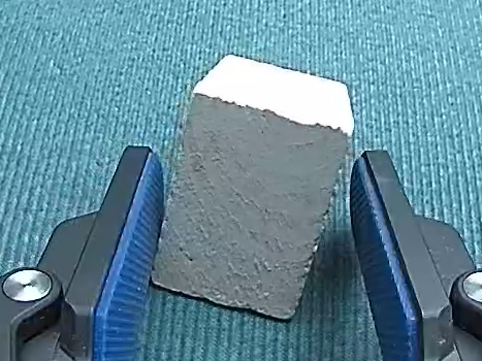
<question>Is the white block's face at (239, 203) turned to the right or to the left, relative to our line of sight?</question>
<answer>to the left</answer>
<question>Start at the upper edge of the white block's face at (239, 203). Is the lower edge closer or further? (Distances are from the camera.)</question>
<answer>further</answer>
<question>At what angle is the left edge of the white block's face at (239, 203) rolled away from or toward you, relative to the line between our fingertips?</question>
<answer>11° away from me</answer>
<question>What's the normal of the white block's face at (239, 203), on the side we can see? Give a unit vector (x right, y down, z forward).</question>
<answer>x=-0.20, y=0.39, z=-0.90</answer>
